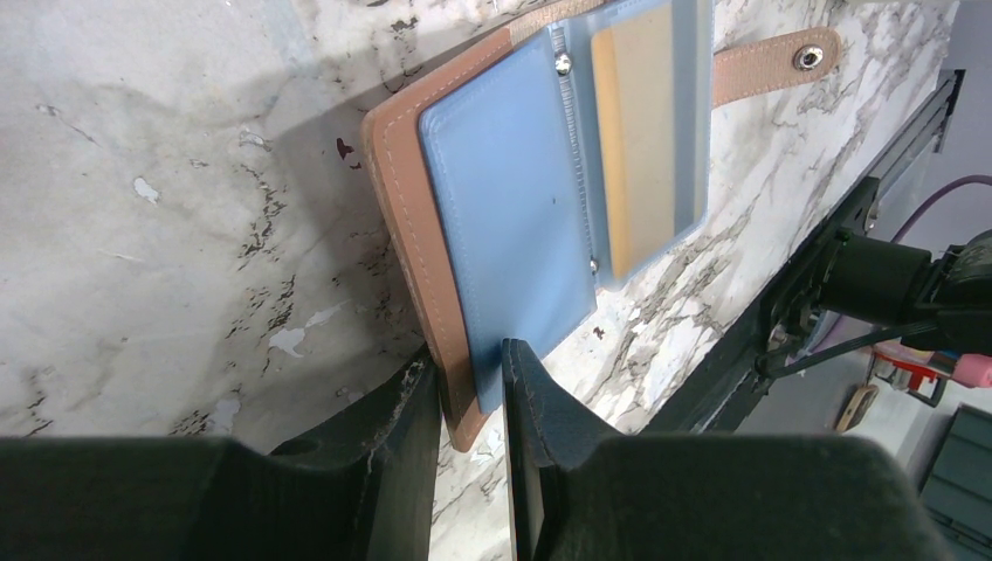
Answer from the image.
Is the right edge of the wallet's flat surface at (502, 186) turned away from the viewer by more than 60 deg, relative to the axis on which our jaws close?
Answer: nope
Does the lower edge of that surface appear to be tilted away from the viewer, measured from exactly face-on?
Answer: yep
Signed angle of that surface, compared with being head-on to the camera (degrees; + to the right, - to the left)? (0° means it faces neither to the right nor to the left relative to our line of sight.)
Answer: 47
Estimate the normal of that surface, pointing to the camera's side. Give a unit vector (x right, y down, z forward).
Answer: x=0.72, y=0.23, z=-0.66
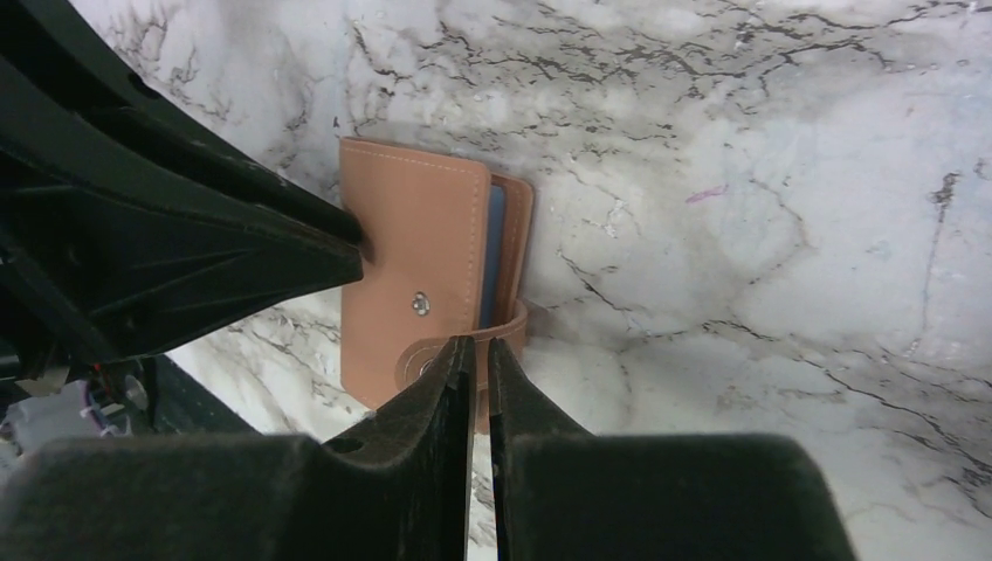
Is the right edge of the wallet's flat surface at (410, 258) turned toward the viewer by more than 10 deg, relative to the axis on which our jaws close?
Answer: yep
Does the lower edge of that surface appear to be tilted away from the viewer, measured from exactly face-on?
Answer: yep
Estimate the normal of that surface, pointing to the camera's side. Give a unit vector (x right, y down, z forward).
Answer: x=-0.58, y=0.21, z=-0.79
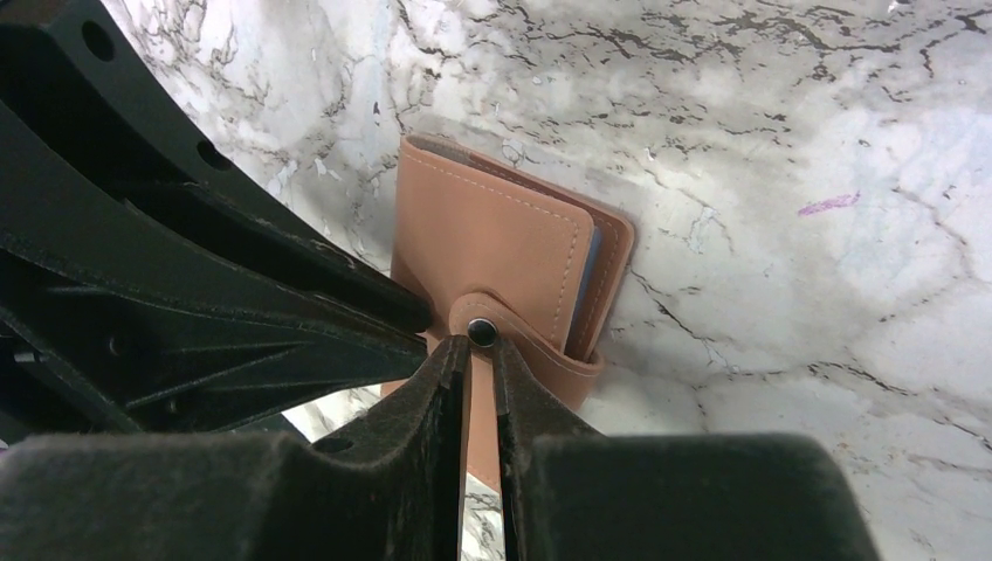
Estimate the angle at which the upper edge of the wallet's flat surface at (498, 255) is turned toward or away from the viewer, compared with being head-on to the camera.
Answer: 19 deg toward
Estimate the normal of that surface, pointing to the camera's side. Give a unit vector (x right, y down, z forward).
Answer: x=-0.54, y=0.31, z=-0.78
